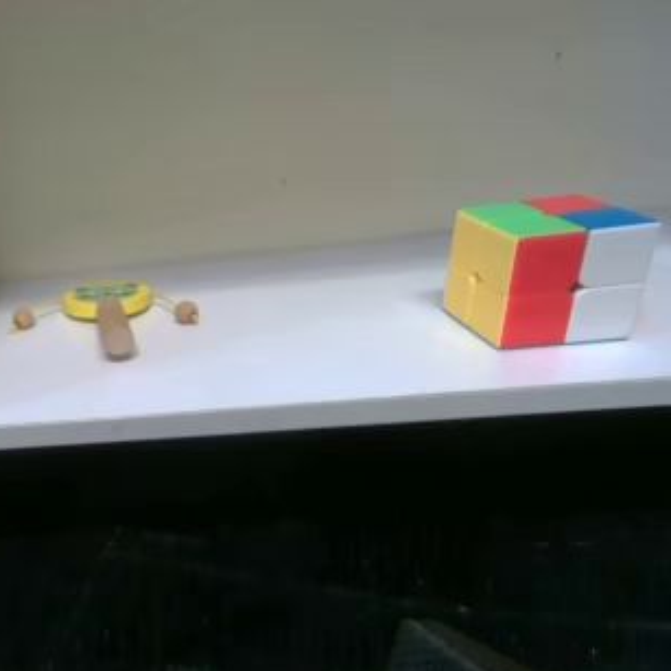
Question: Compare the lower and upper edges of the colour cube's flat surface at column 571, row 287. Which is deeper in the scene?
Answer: lower

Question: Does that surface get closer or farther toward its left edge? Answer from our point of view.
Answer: closer

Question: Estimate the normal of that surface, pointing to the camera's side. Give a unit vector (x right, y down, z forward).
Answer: x=0.28, y=0.40, z=-0.87

